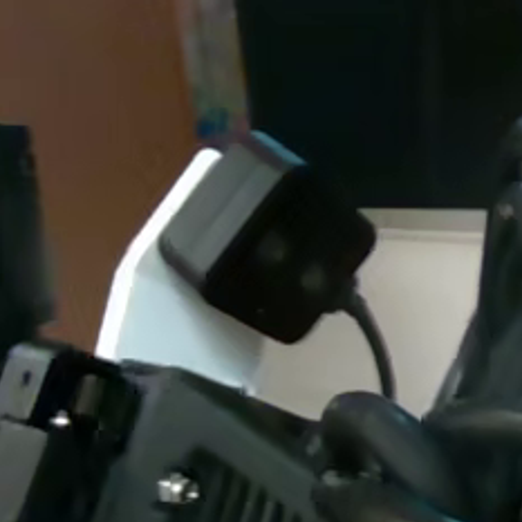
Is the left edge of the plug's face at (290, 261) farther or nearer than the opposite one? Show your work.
Normal (right, down, forward): (0.49, 0.38, -0.79)
Result: nearer

